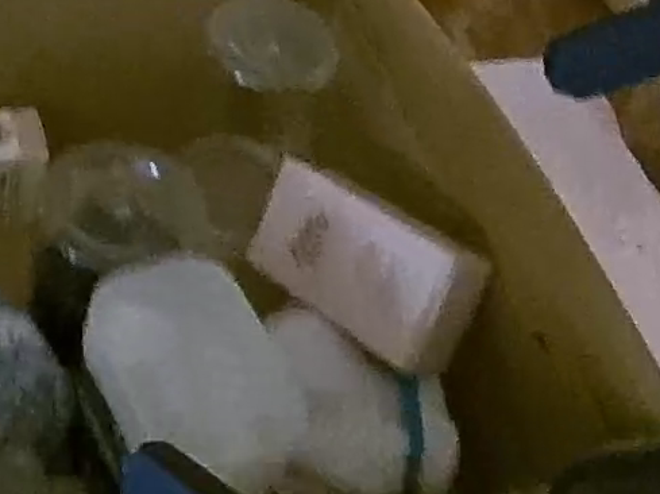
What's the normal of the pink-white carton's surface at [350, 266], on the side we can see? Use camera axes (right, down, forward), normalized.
x=-0.61, y=-0.12, z=-0.78
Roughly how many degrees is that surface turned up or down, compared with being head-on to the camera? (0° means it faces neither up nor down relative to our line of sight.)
Up by 7°.
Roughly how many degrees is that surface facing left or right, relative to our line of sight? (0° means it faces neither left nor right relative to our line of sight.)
Left by 37°.
